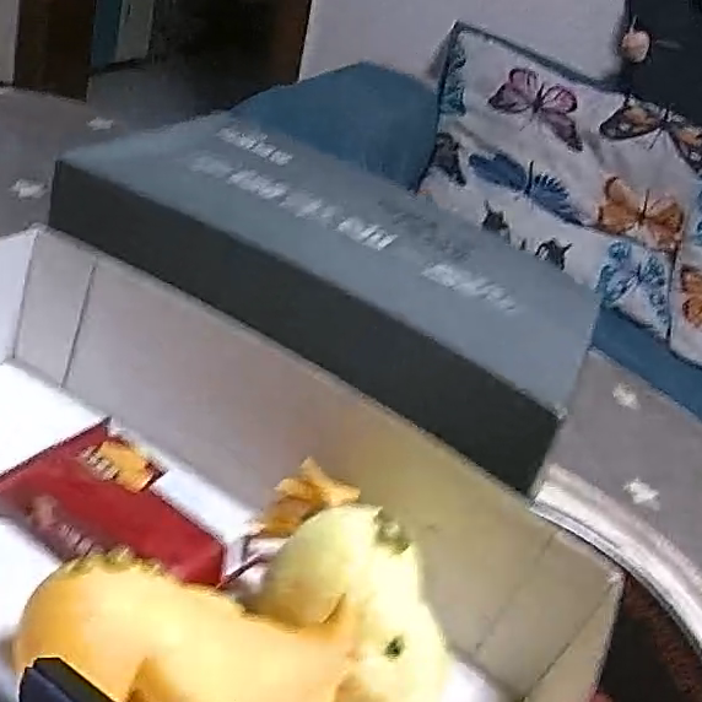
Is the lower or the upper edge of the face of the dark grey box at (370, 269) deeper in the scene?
upper
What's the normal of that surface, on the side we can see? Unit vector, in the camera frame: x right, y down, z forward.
x=0.33, y=-0.84, z=-0.43
